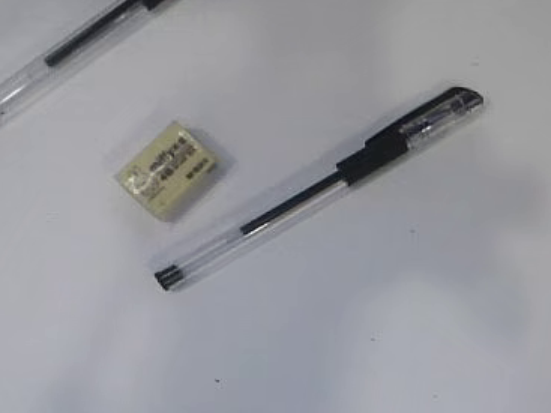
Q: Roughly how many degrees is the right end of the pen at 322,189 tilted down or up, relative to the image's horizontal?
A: Up by 32 degrees.
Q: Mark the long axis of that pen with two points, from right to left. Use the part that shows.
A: 479,92 and 162,287
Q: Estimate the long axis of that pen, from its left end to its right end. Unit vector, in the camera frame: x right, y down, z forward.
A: (0.85, -0.53, 0.04)
